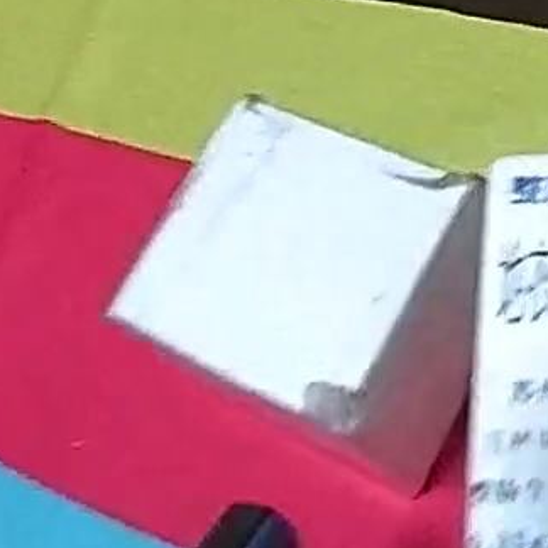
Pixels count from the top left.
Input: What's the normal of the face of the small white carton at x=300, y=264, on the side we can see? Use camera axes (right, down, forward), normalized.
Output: x=-0.44, y=-0.38, z=-0.82
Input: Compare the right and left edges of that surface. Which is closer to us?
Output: Right
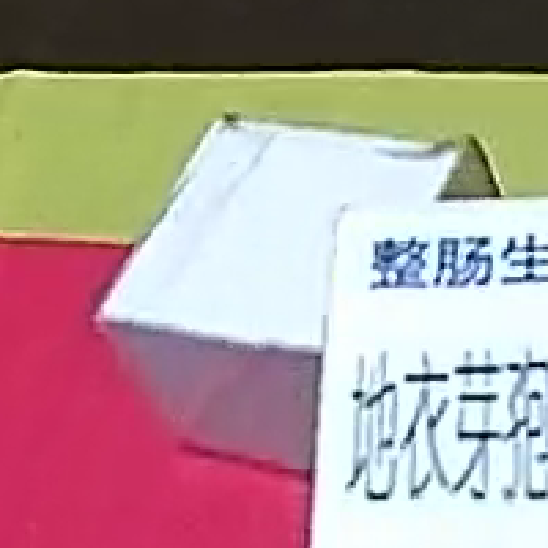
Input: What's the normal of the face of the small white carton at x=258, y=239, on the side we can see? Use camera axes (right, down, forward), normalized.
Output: x=-0.36, y=-0.61, z=-0.71
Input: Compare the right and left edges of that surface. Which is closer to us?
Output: Right
